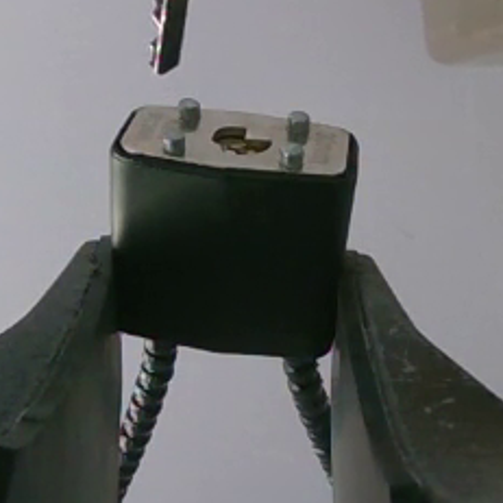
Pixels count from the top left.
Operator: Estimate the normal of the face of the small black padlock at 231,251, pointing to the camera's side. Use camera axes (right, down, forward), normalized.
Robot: (-0.12, 0.45, -0.88)
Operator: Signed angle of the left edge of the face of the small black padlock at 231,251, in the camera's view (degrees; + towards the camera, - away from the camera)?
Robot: -9
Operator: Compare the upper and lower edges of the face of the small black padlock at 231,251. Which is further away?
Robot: The lower edge
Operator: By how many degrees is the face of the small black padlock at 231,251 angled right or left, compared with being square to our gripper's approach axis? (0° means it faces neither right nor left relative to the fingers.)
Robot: 6° left
